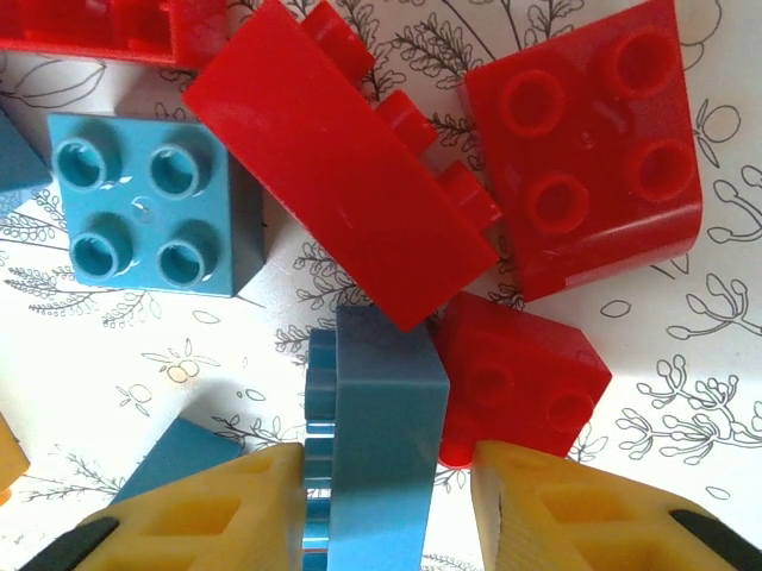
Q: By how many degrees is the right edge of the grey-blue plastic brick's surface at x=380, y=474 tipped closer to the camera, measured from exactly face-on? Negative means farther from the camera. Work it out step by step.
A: Normal (right, down, forward): (0.10, 0.36, -0.93)
Result: -8
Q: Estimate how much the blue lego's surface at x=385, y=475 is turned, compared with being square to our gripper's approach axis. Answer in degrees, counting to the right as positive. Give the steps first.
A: Normal (right, down, forward): (0.10, 0.36, -0.93)
Fingers: (0.00, -0.42, 0.91)
Result: 6
